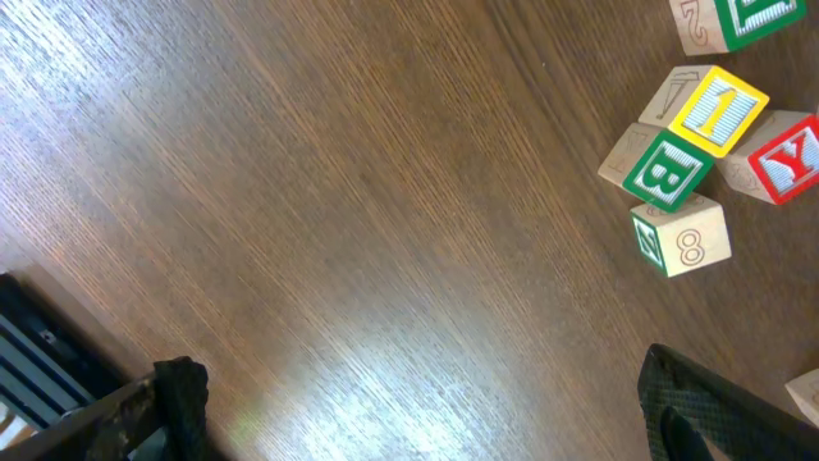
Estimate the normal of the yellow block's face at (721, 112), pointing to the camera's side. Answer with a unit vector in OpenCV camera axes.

x=-0.06, y=0.33, z=-0.94

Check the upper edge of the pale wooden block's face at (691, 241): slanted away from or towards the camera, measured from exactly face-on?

Towards.

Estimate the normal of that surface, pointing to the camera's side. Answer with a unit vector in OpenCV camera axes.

x=-0.06, y=0.35, z=-0.94

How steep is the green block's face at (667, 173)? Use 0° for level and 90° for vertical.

1°.

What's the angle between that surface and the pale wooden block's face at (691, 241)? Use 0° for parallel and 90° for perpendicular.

2°.

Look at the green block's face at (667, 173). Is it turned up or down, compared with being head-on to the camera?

Down.

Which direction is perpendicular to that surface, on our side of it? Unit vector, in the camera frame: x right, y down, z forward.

x=-0.08, y=0.32, z=-0.94

